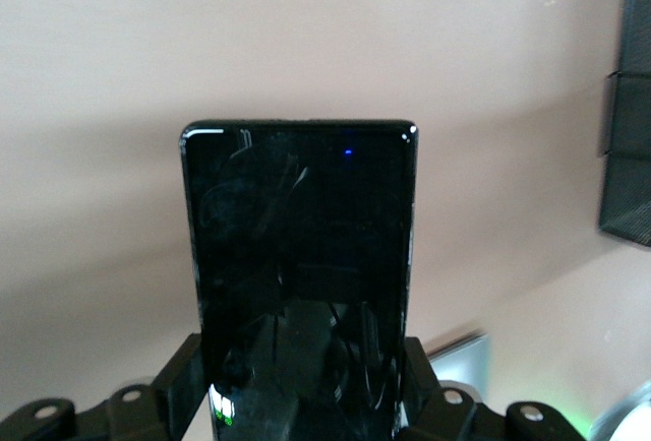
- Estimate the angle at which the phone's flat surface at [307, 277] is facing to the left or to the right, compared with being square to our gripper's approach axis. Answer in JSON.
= {"direction": "left", "degrees": 6}
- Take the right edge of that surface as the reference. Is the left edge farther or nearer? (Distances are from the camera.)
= farther
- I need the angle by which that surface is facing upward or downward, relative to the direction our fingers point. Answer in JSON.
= {"direction": "down", "degrees": 10}
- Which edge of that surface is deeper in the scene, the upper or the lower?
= lower
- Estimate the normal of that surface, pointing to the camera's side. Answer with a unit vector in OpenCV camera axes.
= x=-0.11, y=0.30, z=-0.95
